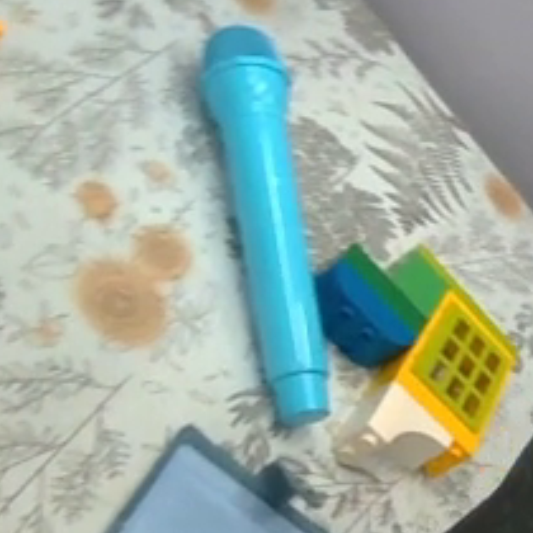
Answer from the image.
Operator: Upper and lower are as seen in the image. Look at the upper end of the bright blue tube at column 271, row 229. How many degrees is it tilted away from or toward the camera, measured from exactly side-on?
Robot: 28 deg away
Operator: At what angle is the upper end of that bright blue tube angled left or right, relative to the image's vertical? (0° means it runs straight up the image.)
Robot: 10 deg left
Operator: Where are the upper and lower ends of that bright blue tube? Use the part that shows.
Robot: column 236, row 26 and column 304, row 424
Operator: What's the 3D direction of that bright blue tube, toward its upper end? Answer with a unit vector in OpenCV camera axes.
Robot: x=-0.14, y=-0.90, z=0.42
